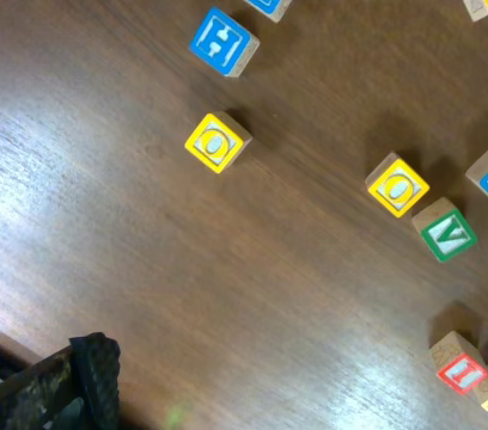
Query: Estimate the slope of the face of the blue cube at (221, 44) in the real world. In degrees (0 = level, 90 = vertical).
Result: 1 deg
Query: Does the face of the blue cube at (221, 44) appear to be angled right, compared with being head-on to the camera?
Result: no
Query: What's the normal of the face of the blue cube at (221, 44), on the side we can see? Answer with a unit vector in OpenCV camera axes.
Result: x=-0.23, y=0.31, z=-0.92
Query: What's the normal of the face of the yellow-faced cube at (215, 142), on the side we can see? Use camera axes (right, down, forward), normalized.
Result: x=-0.26, y=0.30, z=-0.92
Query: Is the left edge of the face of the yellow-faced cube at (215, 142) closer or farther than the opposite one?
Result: farther
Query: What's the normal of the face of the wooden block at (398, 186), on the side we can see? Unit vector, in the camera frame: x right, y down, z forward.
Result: x=-0.24, y=0.30, z=-0.92
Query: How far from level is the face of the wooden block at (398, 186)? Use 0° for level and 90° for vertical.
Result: 0 deg
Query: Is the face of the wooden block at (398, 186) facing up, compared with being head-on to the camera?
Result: no
